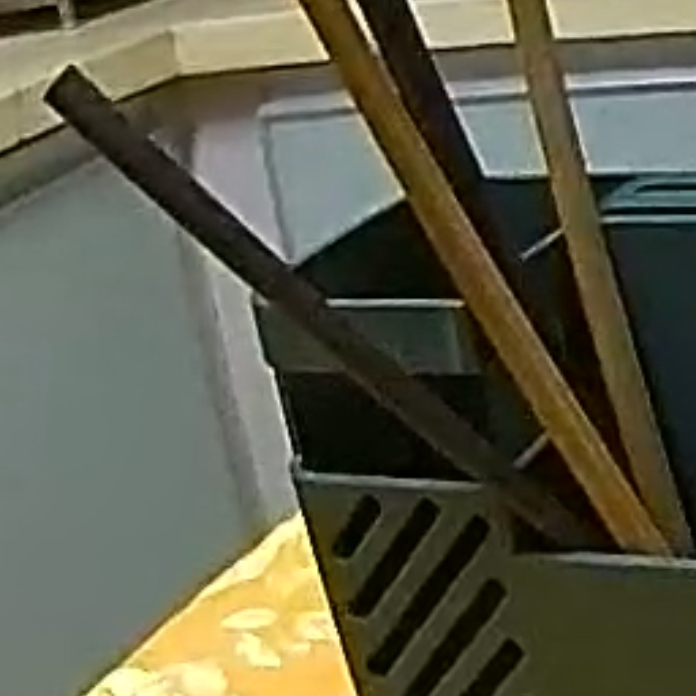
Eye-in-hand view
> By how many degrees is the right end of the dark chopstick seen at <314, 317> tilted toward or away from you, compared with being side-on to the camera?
away from me by 8°
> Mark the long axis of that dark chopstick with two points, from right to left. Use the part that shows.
<588, 547> and <52, 78>
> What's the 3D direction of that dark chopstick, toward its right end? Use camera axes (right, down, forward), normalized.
[0.76, 0.63, 0.16]
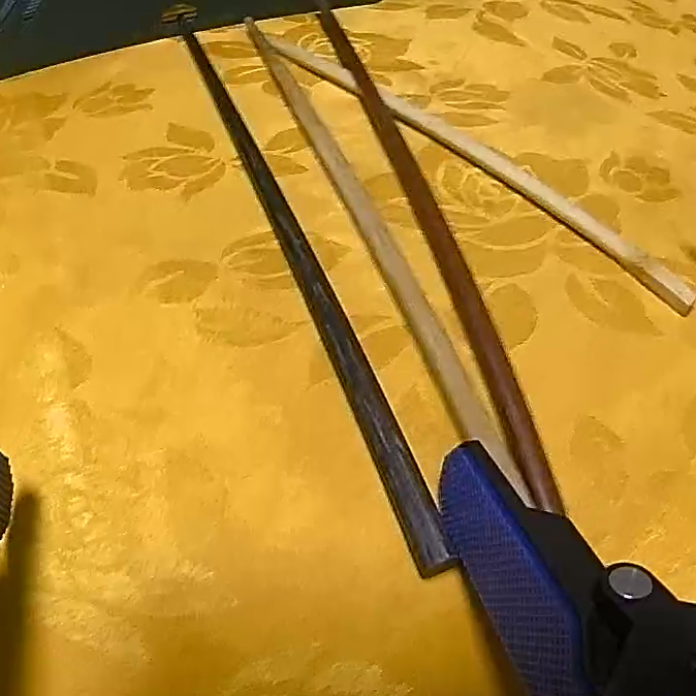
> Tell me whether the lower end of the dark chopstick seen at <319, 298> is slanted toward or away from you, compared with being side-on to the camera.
toward me
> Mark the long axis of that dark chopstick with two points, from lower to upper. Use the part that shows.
<441, 571> and <186, 30>
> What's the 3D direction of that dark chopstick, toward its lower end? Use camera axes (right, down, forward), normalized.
[0.36, 0.75, -0.55]
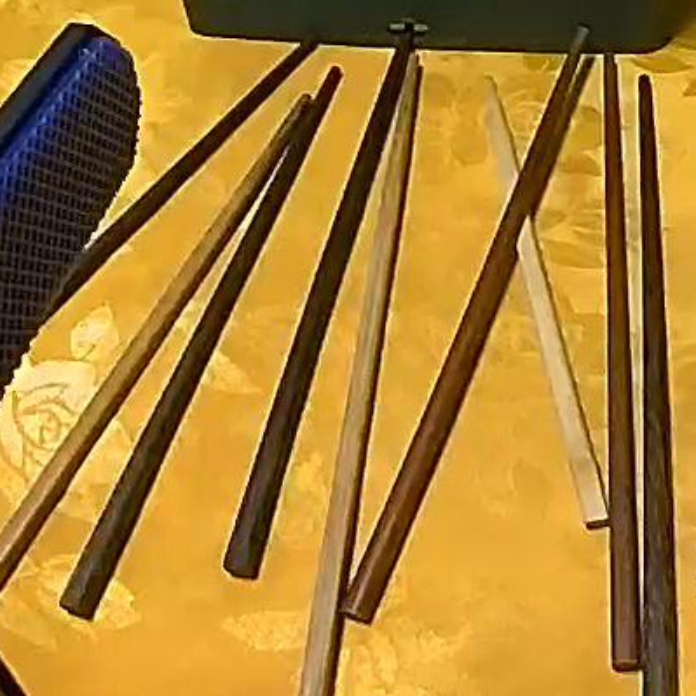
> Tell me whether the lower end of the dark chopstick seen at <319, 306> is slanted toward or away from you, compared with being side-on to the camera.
toward me
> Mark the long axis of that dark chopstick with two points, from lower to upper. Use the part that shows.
<235, 576> and <408, 31>
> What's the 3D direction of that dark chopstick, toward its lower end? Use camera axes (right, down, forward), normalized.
[-0.23, 0.80, -0.56]
